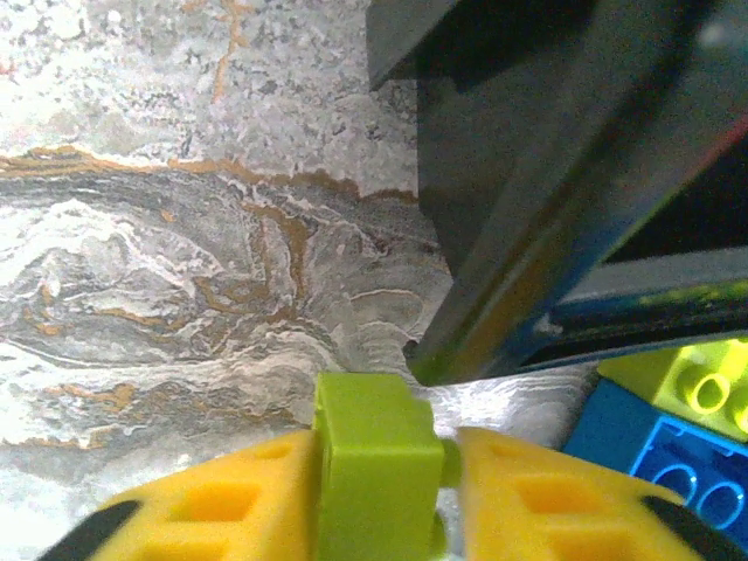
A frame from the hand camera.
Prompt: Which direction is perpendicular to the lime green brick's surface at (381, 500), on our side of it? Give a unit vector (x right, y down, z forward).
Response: [0.11, 0.32, -0.94]

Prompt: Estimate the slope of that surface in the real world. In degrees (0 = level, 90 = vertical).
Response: 8 deg.

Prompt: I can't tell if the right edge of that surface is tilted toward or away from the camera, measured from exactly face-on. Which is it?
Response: Away.

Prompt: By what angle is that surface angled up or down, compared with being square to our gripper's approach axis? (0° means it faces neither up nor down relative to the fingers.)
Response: 7 deg up.

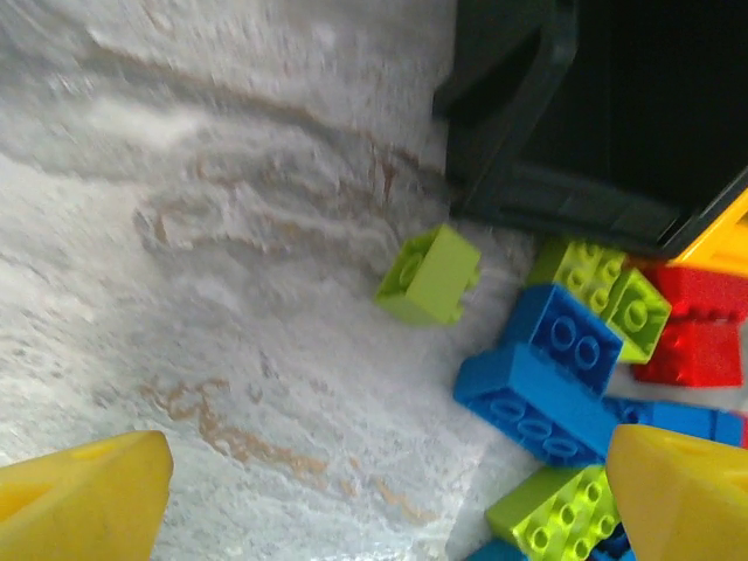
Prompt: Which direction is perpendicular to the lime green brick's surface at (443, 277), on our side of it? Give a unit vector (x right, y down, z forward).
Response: [0.35, -0.07, -0.93]

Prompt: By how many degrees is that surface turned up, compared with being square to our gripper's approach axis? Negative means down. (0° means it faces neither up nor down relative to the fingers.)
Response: 30

